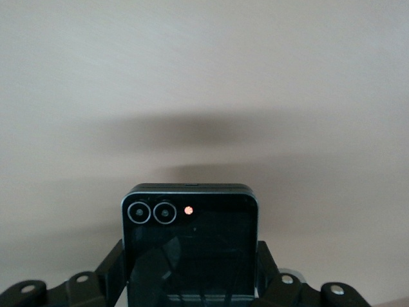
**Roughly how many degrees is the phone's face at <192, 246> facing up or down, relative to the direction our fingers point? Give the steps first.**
Normal (right, down, forward): x=0.00, y=0.11, z=-0.99
Fingers: x=0.02, y=-0.08, z=1.00
Result: 2° down.

